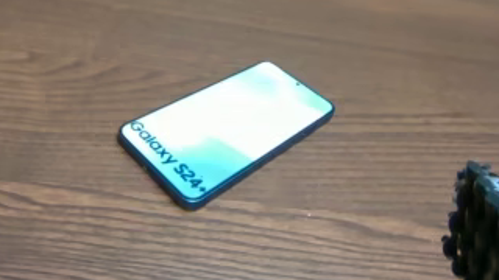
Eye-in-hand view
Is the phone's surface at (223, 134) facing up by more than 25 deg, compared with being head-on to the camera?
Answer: yes
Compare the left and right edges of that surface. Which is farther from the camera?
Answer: the right edge
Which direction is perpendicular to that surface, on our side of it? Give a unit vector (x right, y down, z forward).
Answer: (0.23, -0.70, -0.68)
